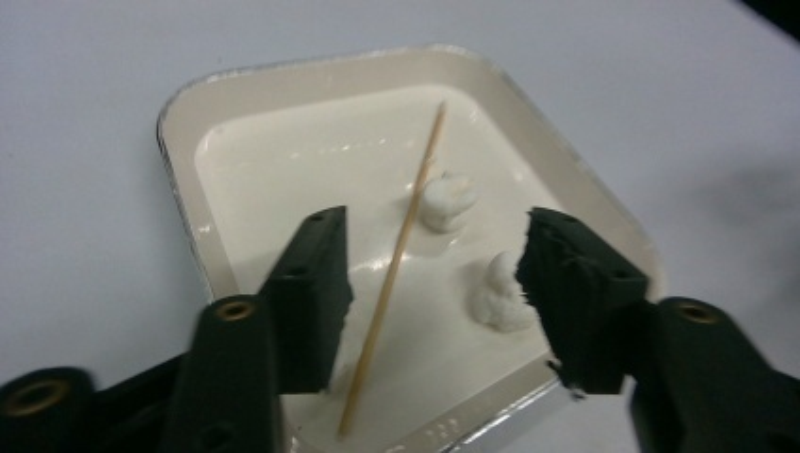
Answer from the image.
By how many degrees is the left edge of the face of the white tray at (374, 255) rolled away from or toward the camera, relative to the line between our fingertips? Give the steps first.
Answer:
Normal (right, down, forward): [0.20, -0.53, -0.82]
Line between the fingertips: [1.00, 0.00, 0.00]
Result: 12° toward
